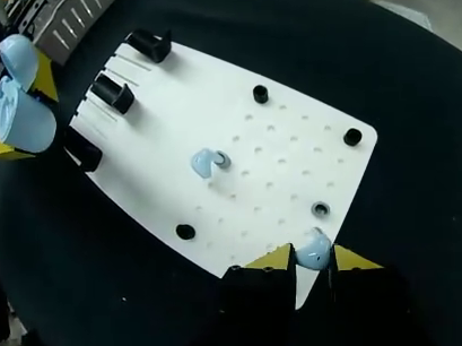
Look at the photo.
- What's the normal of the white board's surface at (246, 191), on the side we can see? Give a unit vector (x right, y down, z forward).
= (-0.22, -0.19, -0.96)
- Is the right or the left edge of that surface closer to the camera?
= The right edge.
